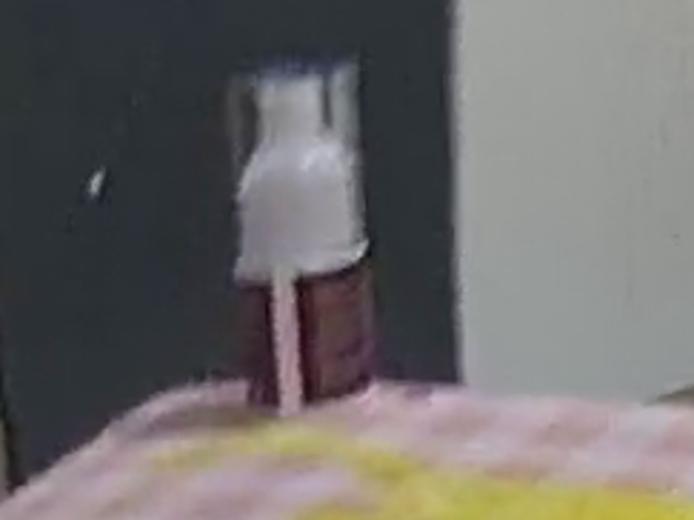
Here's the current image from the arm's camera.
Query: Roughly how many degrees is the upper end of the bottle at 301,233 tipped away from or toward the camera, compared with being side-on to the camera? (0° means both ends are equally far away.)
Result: toward the camera by 2°
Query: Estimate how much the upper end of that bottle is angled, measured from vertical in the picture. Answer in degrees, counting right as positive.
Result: -4
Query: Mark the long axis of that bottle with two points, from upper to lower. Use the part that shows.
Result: 291,64 and 314,404
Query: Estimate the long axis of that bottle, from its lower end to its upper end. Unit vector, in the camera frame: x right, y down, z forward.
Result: [-0.10, -0.99, -0.05]
